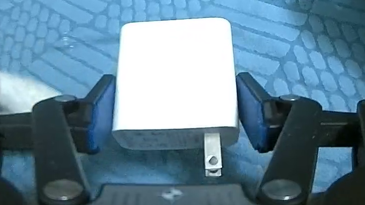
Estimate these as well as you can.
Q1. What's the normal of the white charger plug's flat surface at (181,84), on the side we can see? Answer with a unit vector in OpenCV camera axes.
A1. x=-0.07, y=-0.40, z=-0.91

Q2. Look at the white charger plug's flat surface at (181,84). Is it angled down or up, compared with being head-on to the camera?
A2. Up

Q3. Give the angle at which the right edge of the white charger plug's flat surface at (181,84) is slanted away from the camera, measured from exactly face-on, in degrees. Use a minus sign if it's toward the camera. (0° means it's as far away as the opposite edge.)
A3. -5

